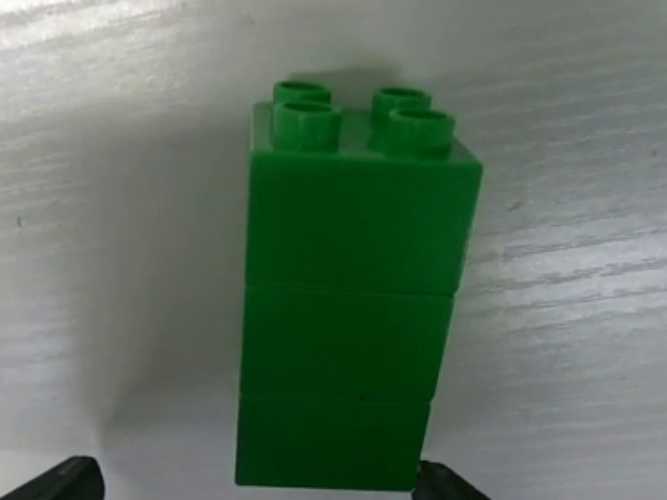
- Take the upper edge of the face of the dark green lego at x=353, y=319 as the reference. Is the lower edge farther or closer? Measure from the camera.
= farther
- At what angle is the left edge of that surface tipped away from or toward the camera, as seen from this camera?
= 6 degrees toward
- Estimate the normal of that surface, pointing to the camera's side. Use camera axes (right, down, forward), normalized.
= x=0.06, y=0.34, z=-0.94
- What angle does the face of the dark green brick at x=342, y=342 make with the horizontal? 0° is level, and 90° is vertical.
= 2 degrees
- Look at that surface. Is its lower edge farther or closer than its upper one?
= farther
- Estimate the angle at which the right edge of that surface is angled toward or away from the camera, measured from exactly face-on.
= 5 degrees away
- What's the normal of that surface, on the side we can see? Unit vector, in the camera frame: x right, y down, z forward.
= x=0.06, y=0.35, z=-0.93
